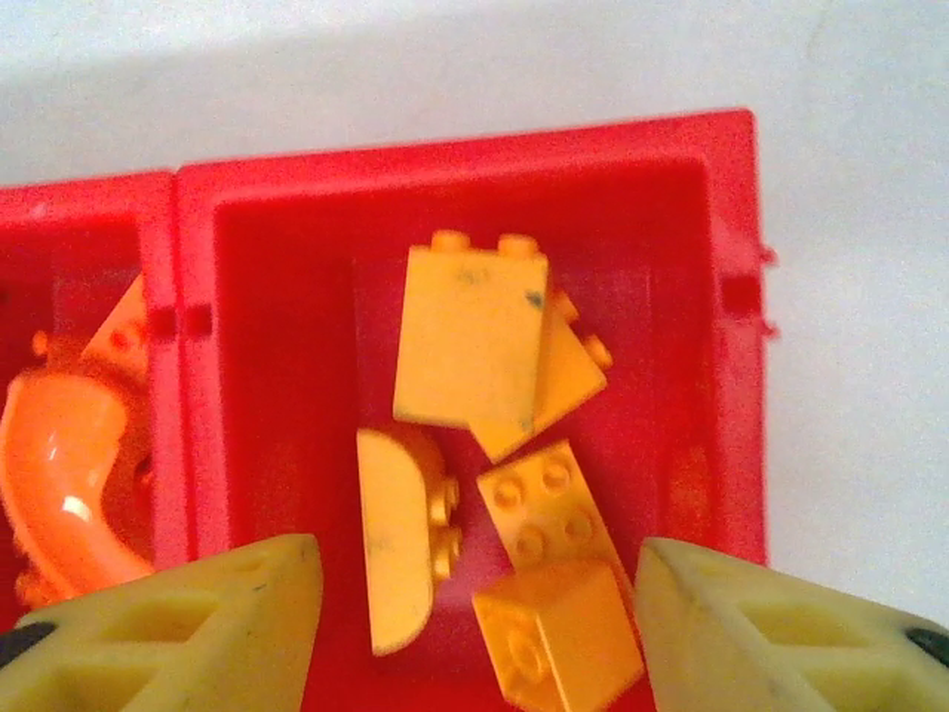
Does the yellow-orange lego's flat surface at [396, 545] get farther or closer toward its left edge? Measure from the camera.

Farther

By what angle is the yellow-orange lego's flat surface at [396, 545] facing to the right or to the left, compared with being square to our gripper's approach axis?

To the left by 8°

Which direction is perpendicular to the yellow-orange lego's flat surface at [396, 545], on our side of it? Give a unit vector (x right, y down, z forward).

x=-0.13, y=0.01, z=-0.99

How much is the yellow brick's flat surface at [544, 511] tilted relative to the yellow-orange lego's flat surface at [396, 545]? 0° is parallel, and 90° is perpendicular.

4°

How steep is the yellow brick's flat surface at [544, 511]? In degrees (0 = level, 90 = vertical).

2°

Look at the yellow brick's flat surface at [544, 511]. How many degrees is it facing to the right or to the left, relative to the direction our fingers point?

To the left by 12°

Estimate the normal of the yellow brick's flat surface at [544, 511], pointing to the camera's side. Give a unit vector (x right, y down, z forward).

x=-0.19, y=-0.02, z=-0.98

